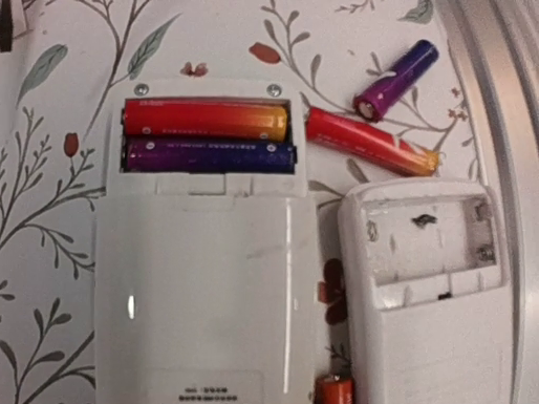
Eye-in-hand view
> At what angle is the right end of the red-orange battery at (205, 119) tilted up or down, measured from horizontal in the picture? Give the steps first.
Ends: right (287, 125); left (124, 117)
Result: 3° down
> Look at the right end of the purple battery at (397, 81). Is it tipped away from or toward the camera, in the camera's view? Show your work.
Ends: right (433, 45); left (360, 116)
Axis, left to right (right, down, forward): (0.71, -0.66, 0.26)
Result: away
